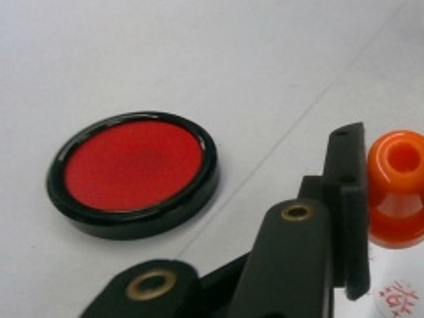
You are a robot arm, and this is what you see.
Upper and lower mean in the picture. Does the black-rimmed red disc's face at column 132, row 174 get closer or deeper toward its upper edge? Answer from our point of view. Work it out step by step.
Normal (right, down, forward): x=-0.16, y=-0.68, z=-0.71
Result: deeper
